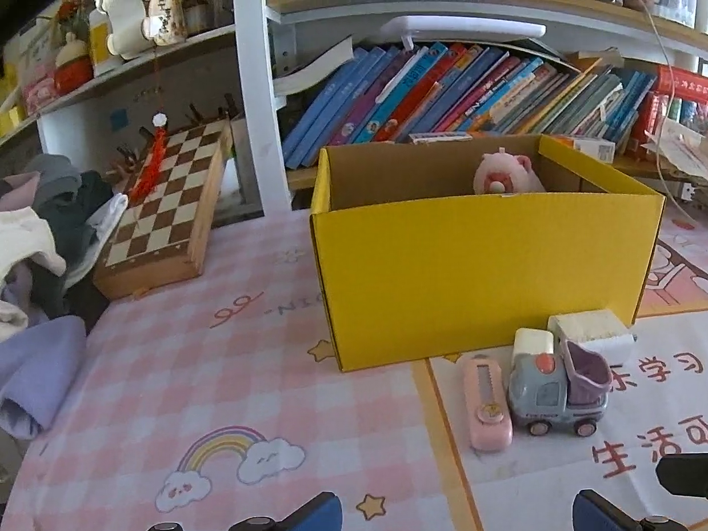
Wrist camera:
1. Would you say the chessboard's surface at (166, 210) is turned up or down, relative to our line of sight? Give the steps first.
Normal (right, down, forward): x=-0.11, y=-0.61, z=-0.79
Result: Up.
